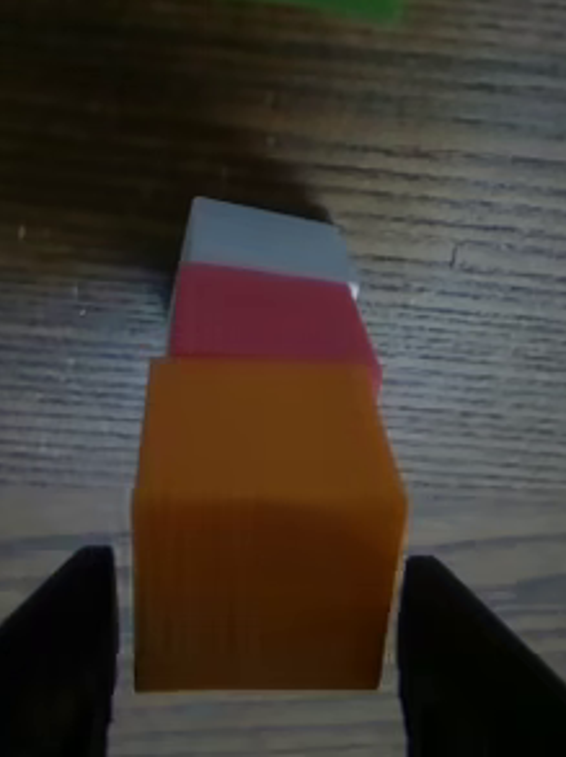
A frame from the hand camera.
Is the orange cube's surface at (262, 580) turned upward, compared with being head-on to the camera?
no
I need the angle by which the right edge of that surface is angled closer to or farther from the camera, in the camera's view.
2 degrees farther
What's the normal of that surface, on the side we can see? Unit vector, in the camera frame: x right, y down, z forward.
x=0.05, y=0.38, z=-0.92
